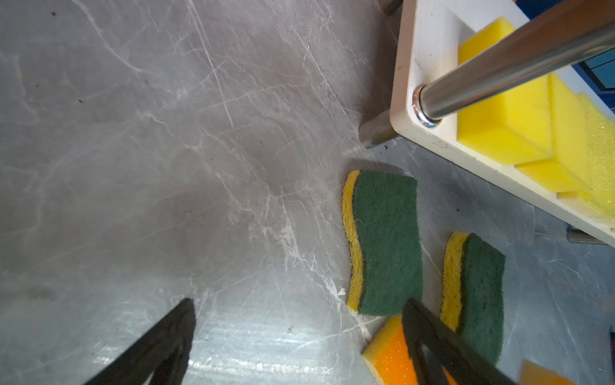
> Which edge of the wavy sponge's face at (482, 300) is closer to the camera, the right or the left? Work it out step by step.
Normal (right, down, forward): x=0.41, y=-0.11, z=-0.90
Result: Left.
